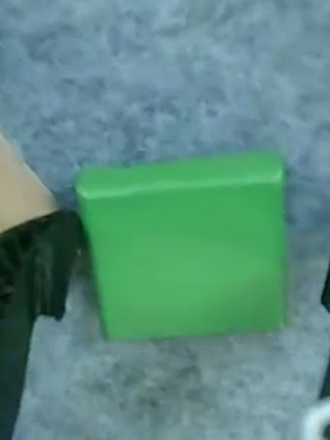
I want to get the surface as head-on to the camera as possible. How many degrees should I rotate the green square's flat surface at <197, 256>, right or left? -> turn it left by 7 degrees
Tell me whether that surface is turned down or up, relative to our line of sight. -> down
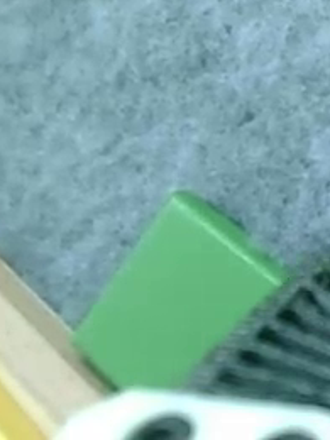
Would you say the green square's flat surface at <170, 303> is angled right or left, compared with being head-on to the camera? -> left
